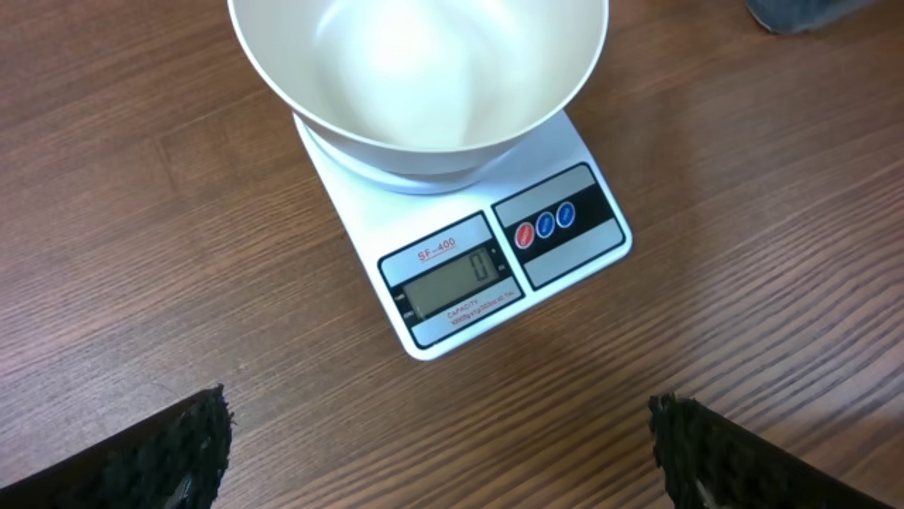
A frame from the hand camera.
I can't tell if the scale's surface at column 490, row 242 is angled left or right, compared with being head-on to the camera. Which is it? Right
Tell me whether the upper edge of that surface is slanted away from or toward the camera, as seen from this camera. Away from the camera
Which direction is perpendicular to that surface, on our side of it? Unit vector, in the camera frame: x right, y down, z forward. x=0.15, y=-0.14, z=-0.98
